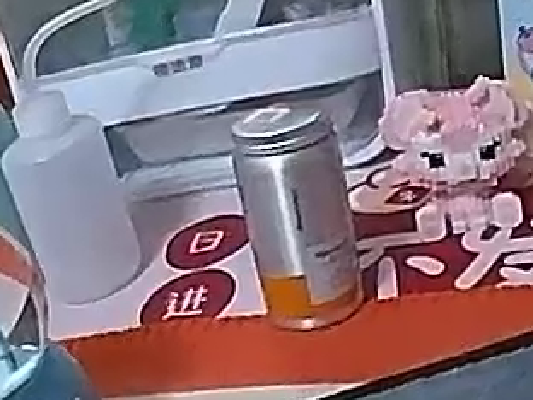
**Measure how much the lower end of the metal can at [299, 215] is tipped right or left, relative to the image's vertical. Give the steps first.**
Ends: lower [320, 327]; upper [281, 103]
Result: right by 10 deg

